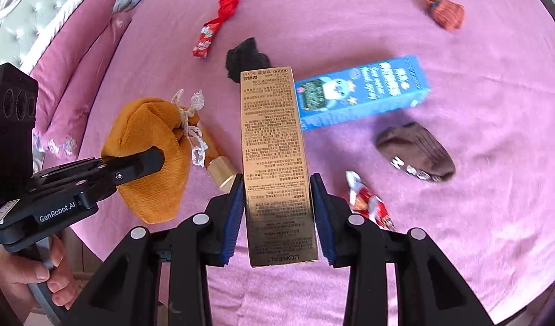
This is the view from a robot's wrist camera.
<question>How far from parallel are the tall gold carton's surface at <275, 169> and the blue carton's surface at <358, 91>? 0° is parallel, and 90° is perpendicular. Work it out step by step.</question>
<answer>Normal (right, down, forward): x=-0.08, y=-0.24, z=-0.97
Other normal: x=-0.33, y=-0.12, z=-0.94
Result: 16 degrees</answer>
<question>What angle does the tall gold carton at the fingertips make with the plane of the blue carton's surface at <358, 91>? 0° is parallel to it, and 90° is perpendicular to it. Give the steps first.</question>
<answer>Ends: lower <285, 265>; upper <265, 68>
Axis, upper to lower (right, down, forward): x=0.10, y=0.96, z=-0.25
Other normal: x=-0.33, y=-0.12, z=-0.94
Result: 5 degrees</answer>
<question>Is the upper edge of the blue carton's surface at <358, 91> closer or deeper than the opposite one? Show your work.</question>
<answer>Normal (right, down, forward): x=-0.33, y=-0.12, z=-0.94
Result: deeper</answer>
